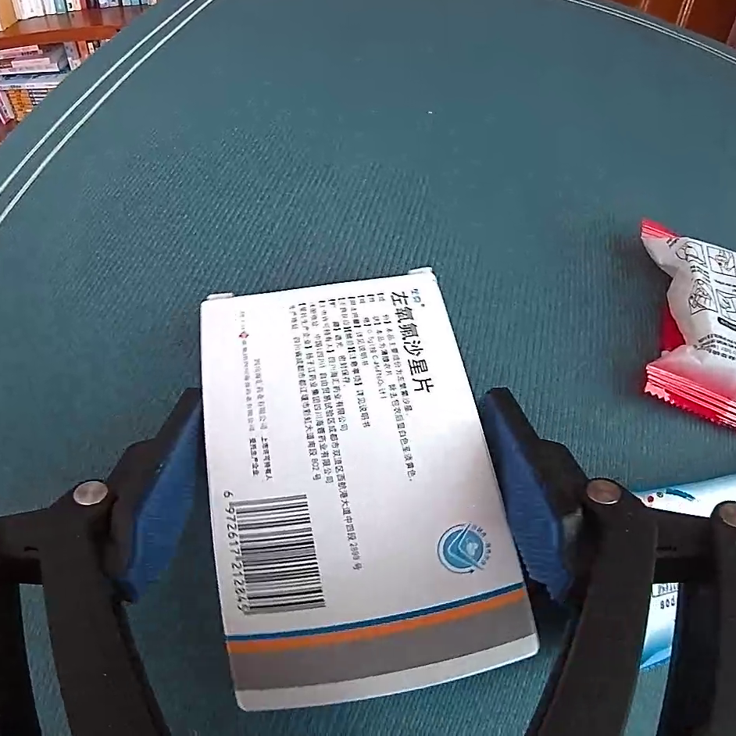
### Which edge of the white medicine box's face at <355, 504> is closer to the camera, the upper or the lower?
lower

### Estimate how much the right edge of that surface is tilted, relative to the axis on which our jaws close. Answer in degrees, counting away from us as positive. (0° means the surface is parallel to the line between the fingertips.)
0

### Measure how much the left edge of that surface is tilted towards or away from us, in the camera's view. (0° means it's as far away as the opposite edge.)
towards by 1°

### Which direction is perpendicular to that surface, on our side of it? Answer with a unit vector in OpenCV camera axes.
(0.04, -0.45, -0.89)

